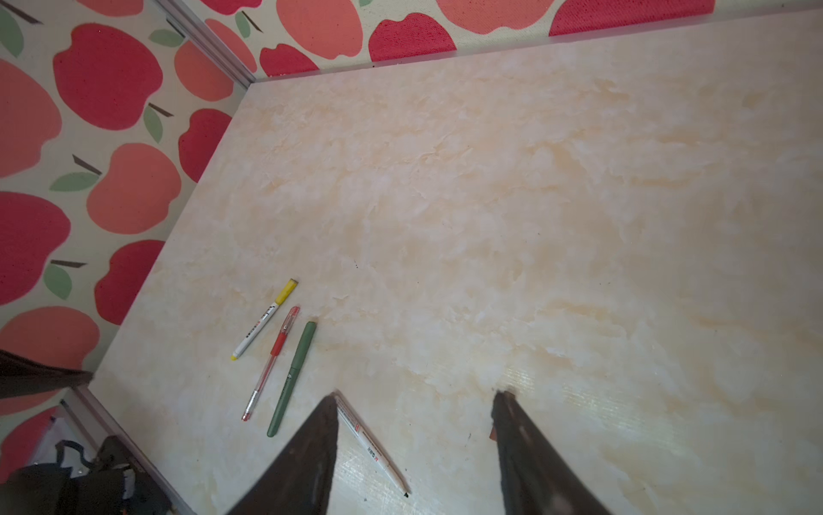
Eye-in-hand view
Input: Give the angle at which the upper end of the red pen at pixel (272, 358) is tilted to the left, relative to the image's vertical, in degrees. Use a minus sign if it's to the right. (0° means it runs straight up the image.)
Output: -24
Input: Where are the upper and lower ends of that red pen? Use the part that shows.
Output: (296, 305) and (244, 421)
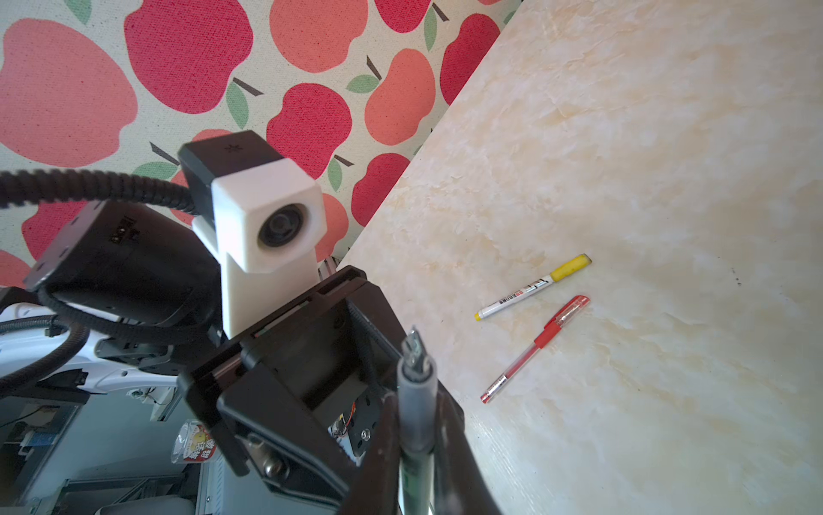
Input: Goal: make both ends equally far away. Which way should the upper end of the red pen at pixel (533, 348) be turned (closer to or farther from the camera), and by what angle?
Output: Turn it farther from the camera by 10°
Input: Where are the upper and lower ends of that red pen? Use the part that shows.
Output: (584, 295) and (482, 401)
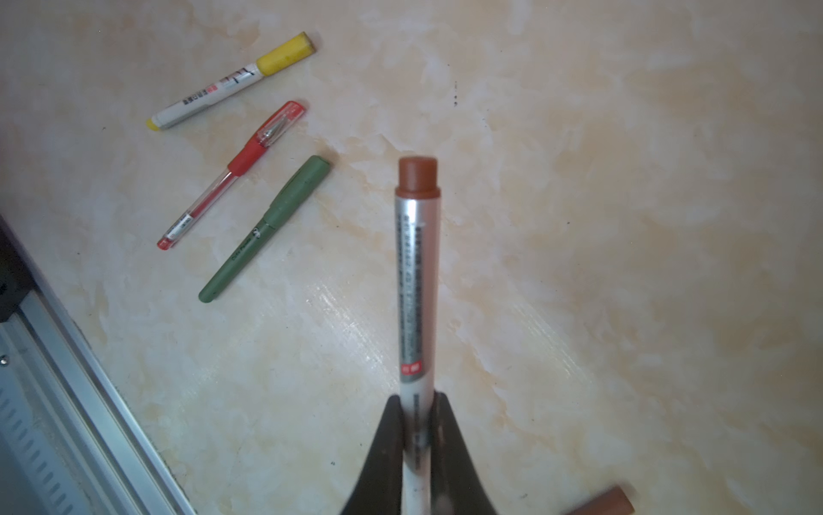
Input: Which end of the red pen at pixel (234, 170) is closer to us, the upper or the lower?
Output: Upper
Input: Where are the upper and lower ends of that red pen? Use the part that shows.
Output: (299, 101) and (160, 249)
